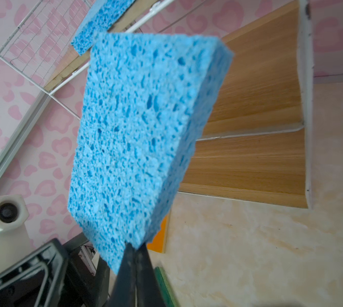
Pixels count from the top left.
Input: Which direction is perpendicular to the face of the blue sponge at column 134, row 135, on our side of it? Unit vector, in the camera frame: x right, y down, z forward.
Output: (-0.51, 0.06, -0.86)
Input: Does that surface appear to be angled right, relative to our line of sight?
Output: nope
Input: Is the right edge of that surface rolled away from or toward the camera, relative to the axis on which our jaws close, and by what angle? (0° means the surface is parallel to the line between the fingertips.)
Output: toward the camera by 43 degrees
